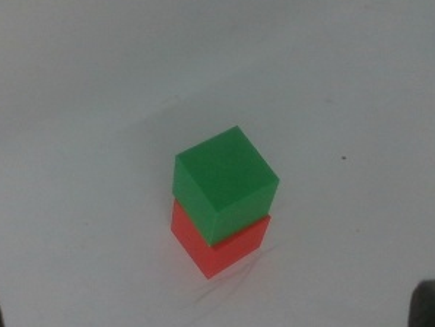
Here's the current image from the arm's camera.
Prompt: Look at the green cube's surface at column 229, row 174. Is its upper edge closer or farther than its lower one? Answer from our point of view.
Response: Farther

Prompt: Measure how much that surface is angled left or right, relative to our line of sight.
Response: Right by 8°

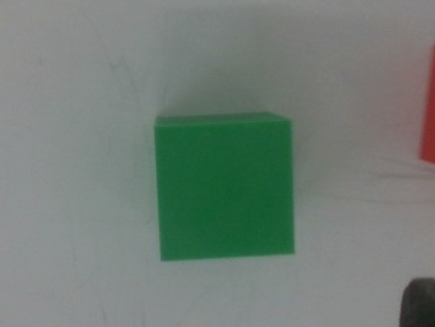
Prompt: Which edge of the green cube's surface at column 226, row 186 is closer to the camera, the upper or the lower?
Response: Upper

